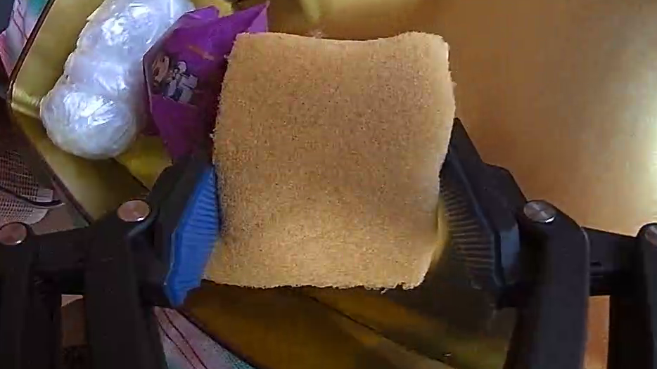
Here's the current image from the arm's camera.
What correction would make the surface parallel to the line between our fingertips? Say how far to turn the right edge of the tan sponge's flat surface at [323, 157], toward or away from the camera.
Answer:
turn it away from the camera by 9 deg
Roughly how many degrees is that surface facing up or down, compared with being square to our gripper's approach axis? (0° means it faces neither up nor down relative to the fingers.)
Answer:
up by 37 deg
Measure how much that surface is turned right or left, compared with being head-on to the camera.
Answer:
left by 10 deg
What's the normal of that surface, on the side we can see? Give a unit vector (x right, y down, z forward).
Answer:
[-0.16, 0.02, -0.99]
